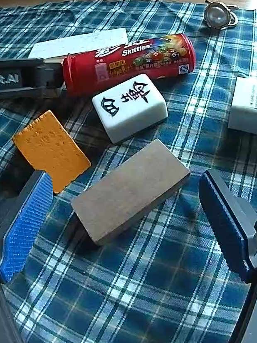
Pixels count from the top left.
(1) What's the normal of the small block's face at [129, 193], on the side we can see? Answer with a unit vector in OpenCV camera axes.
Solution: [-0.19, -0.29, -0.94]
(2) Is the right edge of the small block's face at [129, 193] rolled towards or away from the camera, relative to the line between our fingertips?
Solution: Towards
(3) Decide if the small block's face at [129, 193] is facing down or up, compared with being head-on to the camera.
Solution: Up
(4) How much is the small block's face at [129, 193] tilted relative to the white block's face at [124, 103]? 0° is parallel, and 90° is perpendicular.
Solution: 6°
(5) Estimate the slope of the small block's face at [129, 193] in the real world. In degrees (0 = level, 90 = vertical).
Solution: 9°
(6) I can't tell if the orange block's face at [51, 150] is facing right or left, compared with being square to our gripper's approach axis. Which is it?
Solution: Right
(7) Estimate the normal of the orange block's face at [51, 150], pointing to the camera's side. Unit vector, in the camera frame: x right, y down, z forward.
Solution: [0.32, 0.09, -0.94]
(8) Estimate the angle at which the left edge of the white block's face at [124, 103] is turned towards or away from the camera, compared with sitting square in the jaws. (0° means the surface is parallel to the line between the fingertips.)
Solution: Away by 13°
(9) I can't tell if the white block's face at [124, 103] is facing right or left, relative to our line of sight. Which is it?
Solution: Left
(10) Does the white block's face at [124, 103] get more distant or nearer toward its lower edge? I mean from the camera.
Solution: Nearer
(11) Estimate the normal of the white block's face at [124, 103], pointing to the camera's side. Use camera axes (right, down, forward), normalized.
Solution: [-0.21, -0.39, -0.90]
